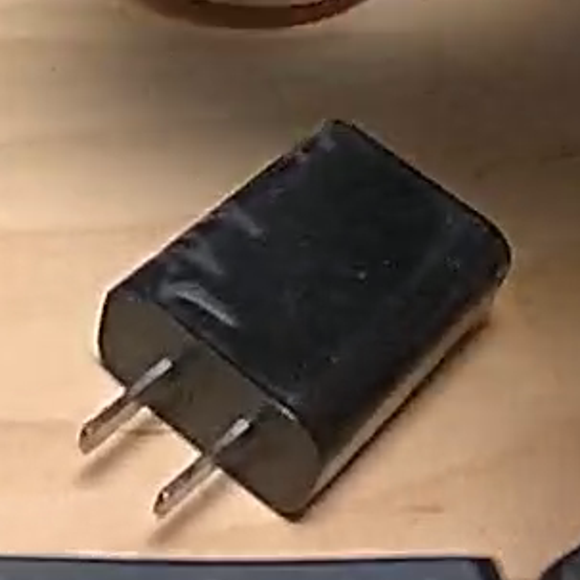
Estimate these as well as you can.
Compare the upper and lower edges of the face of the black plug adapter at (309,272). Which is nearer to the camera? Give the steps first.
Normal (right, down, forward): [0.21, -0.53, -0.82]
Result: the lower edge
